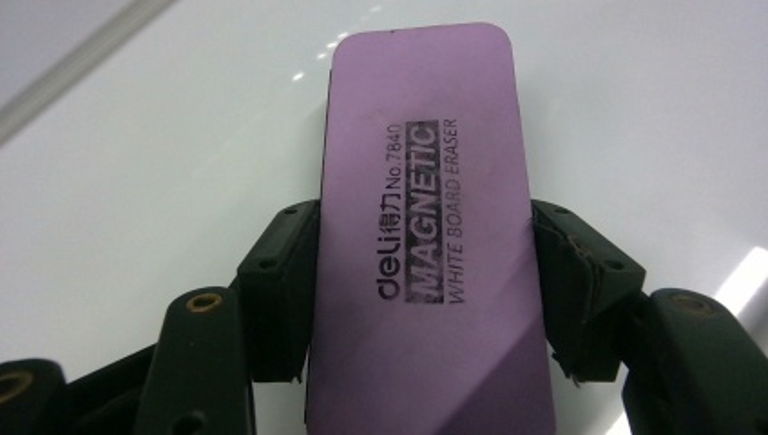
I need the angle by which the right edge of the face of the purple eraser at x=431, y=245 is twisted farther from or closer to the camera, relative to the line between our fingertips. closer to the camera by 5°
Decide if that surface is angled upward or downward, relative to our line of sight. upward
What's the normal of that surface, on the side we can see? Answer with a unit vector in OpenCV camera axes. x=-0.08, y=-0.28, z=-0.95
